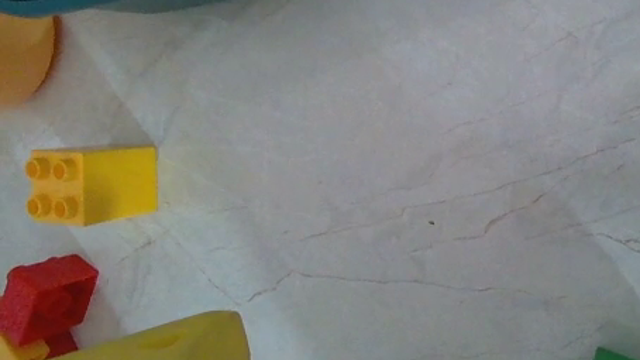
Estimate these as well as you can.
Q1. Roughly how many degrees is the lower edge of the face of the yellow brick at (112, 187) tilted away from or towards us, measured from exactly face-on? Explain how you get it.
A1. Normal (right, down, forward): x=0.85, y=0.06, z=-0.52
Result: 5 degrees away

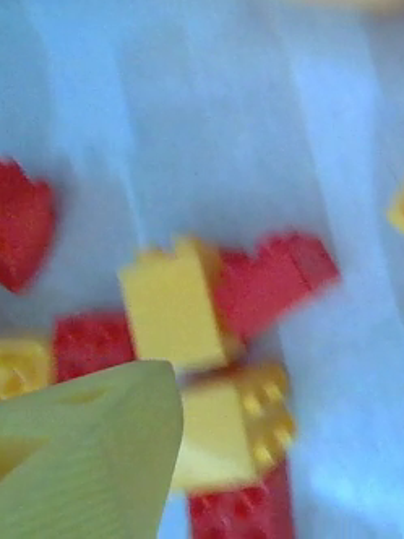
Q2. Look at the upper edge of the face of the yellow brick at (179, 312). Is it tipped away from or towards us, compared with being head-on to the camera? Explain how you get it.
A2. Normal (right, down, forward): x=-0.50, y=0.12, z=-0.86
Result: towards

